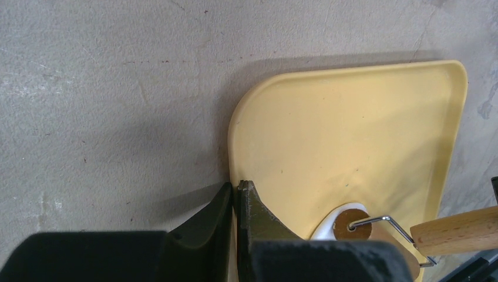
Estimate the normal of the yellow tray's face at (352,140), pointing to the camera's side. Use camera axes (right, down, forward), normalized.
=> (0.44, 0.27, -0.86)
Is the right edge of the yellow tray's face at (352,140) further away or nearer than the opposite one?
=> further away
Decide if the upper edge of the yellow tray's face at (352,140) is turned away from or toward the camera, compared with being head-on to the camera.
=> toward
